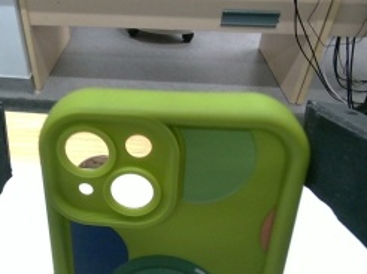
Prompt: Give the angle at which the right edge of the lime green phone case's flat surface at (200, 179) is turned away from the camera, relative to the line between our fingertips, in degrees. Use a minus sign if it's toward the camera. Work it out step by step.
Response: Normal (right, down, forward): (0.09, 0.46, -0.88)
Line between the fingertips: (0.98, -0.01, 0.19)
Result: -5

